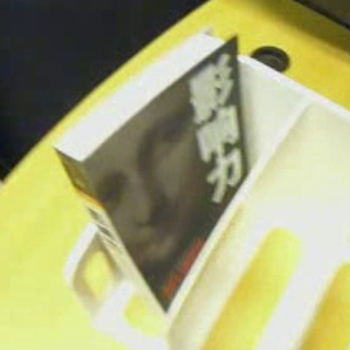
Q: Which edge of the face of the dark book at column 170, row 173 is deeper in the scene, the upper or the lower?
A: The lower edge
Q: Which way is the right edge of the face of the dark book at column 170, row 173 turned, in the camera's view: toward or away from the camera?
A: Away from the camera
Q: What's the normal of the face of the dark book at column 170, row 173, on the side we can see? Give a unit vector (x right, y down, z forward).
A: (0.78, 0.32, -0.53)
